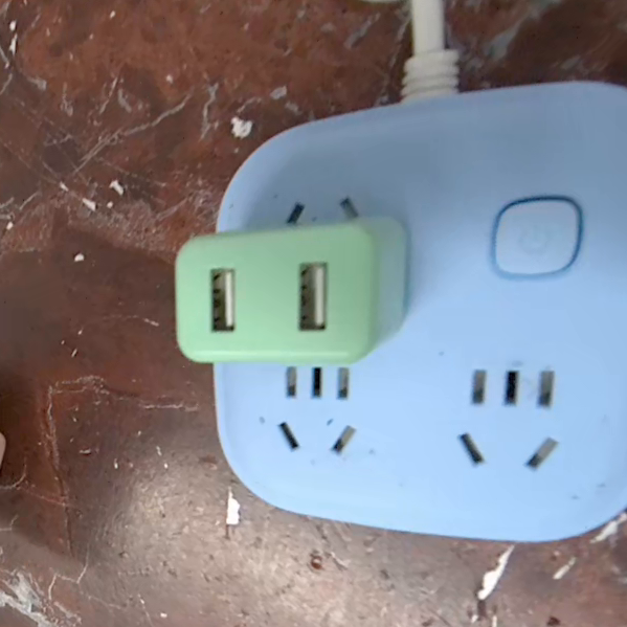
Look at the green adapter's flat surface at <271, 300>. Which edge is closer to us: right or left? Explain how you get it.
Normal (right, down, forward): [-0.21, 0.09, -0.97]
Result: right
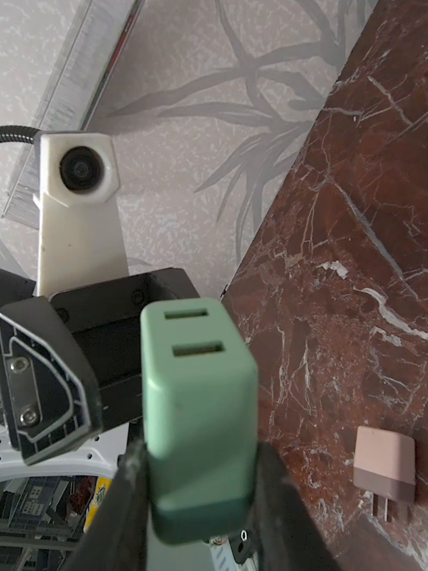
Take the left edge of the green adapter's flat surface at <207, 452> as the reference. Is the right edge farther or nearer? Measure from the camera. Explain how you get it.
Normal (right, down, forward): [0.19, 0.29, -0.94]
Result: farther
